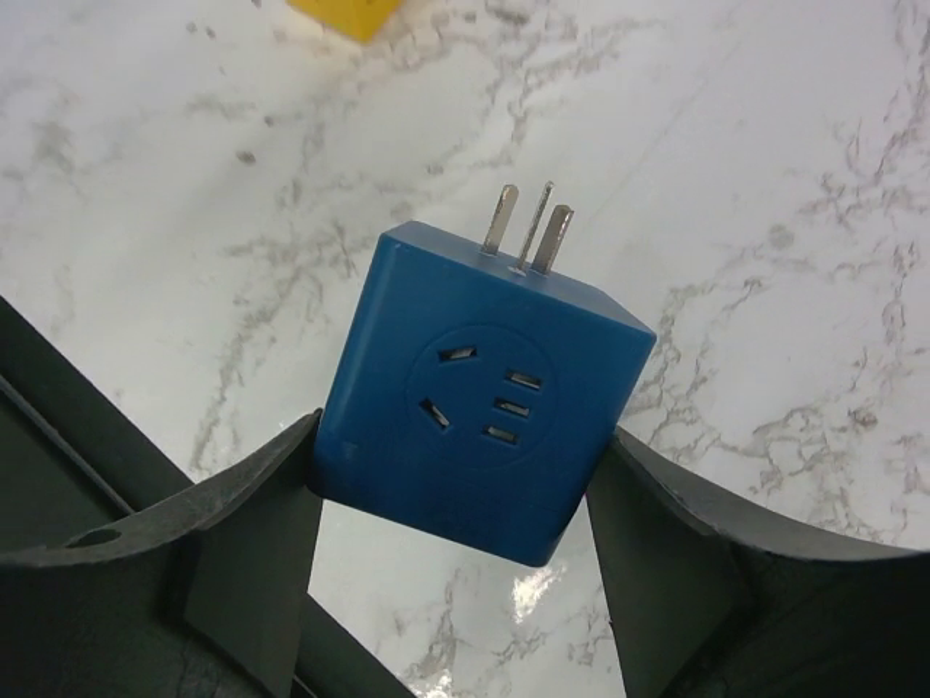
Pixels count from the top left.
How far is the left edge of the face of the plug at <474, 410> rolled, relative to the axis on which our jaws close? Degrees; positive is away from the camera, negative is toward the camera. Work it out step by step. Normal (right, down, forward): [-0.01, 0.26, -0.97]
Line between the fingertips: [1.00, -0.01, 0.01]
Result: 1
